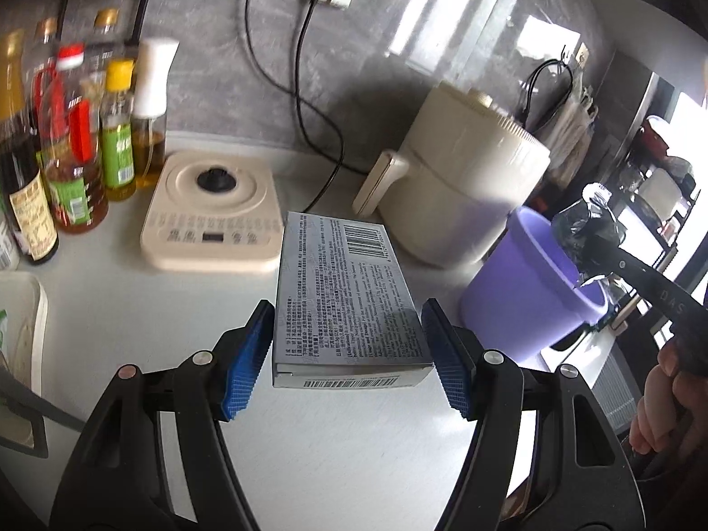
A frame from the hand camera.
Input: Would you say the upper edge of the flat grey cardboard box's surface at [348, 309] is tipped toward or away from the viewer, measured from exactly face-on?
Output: Away from the viewer
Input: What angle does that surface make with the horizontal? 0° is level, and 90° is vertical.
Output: 11°
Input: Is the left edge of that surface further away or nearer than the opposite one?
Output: Nearer
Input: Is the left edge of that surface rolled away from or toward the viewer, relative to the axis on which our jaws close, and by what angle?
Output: 10° toward the viewer
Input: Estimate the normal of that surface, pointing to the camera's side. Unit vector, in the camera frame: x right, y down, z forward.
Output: x=0.21, y=-0.74, z=-0.64
